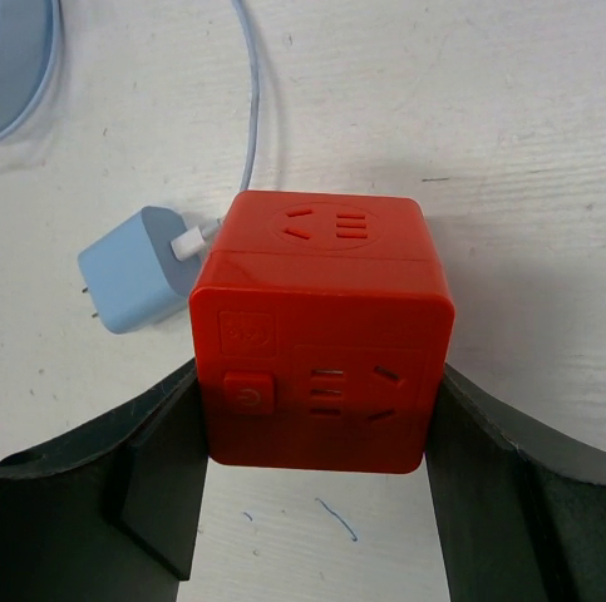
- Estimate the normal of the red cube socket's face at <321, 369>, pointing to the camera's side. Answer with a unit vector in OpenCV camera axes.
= [-0.07, 0.50, -0.86]
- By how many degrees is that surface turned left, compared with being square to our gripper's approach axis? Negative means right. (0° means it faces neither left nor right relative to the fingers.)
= 2
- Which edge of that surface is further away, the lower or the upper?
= the lower edge
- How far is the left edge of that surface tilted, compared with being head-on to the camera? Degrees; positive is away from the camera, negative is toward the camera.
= 2
